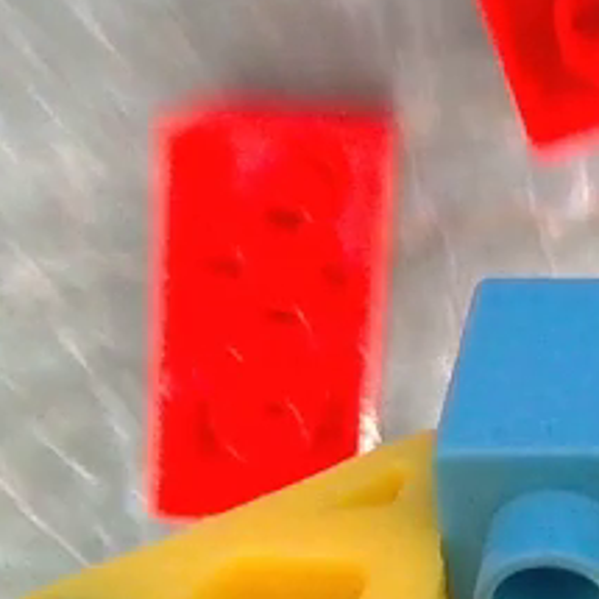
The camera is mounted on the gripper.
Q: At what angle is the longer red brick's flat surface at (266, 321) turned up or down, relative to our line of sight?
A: down by 23°
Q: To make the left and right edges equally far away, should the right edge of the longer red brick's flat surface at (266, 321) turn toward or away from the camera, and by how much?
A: turn it away from the camera by 7°
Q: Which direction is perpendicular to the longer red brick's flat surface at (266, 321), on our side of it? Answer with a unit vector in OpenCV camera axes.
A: [-0.09, 0.37, -0.92]
